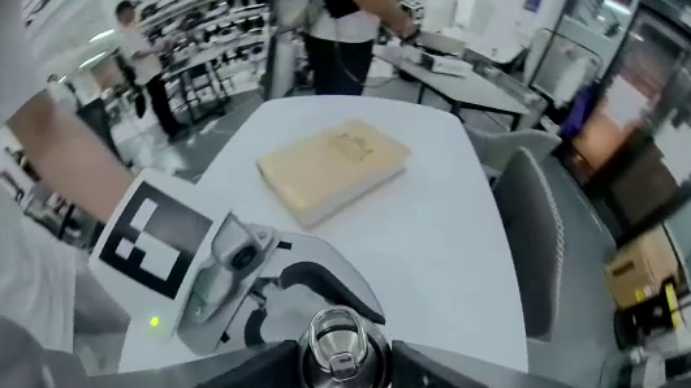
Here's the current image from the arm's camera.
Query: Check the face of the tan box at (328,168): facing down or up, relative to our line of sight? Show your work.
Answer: Normal (right, down, forward): [0.01, -0.67, -0.74]
Result: Up.
